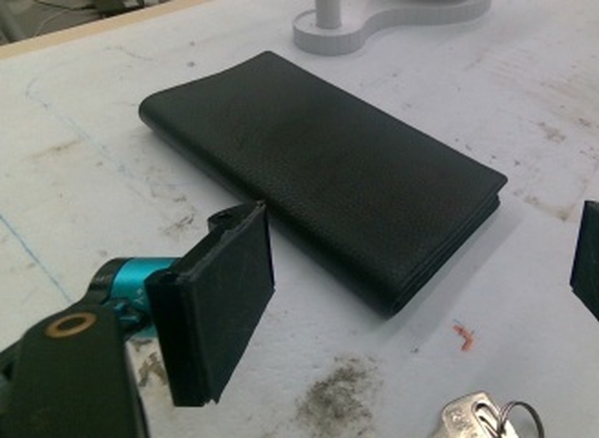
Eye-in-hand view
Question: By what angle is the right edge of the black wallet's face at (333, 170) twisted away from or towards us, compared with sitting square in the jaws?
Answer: Away by 4 deg.

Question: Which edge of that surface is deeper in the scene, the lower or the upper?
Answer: Upper.

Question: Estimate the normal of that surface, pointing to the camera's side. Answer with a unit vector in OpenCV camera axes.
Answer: (-0.09, -0.67, -0.74)

